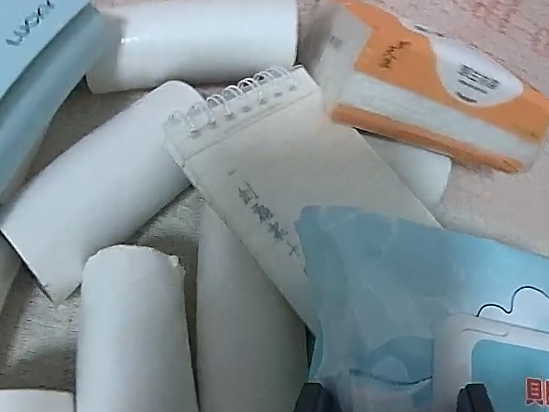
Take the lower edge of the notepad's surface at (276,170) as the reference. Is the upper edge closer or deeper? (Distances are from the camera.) deeper
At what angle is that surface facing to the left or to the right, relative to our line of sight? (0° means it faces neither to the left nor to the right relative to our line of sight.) 17° right
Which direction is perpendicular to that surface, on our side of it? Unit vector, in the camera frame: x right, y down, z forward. [0.24, -0.43, -0.87]
